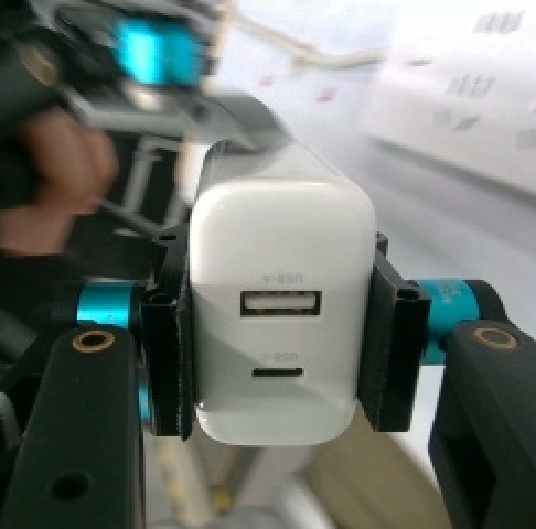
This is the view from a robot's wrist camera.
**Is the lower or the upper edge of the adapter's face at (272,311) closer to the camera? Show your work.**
Normal (right, down, forward): (0.08, 0.32, -0.94)
Result: Upper

